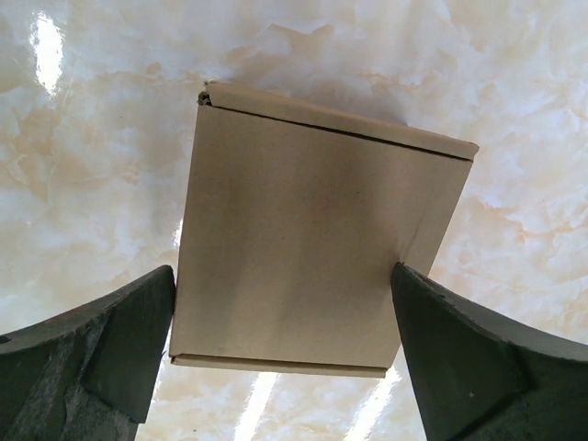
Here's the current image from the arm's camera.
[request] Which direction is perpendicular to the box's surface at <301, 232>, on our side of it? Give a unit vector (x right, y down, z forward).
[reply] [0.14, 0.38, -0.91]
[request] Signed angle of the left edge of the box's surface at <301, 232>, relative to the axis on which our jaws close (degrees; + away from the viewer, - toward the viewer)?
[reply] -8
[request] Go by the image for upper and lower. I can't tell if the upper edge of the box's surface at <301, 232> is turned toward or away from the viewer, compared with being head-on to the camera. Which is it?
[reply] toward
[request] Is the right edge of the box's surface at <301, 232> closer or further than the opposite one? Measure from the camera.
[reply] further
